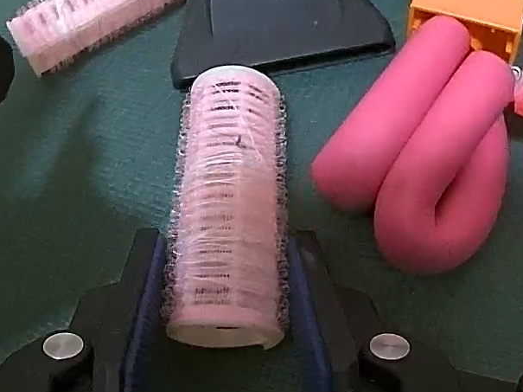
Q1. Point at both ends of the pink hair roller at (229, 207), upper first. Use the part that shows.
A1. (229, 66) and (229, 348)

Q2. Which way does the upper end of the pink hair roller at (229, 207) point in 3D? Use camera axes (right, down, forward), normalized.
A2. (-0.03, -0.89, 0.45)

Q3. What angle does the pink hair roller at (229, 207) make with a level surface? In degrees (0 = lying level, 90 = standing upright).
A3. 0 deg.

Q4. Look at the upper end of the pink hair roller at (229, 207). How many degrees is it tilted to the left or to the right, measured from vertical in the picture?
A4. 0 deg.

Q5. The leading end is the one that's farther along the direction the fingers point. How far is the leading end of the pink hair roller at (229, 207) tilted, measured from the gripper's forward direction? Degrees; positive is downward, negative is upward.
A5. -39

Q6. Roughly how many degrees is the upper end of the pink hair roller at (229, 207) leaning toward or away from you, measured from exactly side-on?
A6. Away from me by 27 deg.

